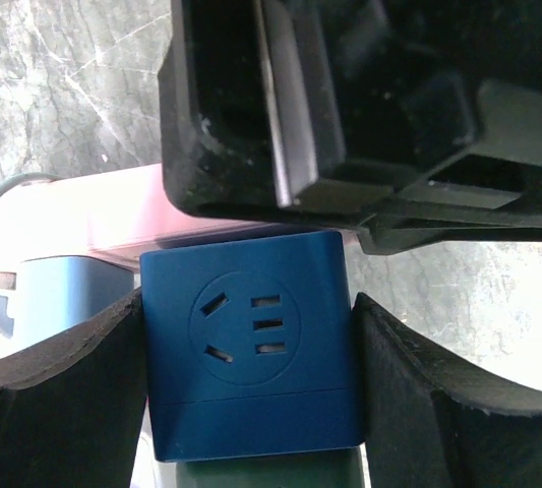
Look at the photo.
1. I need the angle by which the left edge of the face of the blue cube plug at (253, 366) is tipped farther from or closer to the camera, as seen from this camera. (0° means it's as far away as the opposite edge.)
6° farther.
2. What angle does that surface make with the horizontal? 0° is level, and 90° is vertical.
17°.
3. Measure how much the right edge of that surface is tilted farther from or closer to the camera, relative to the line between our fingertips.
3° closer.
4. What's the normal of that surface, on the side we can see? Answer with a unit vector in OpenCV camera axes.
(-0.07, -0.14, -0.99)
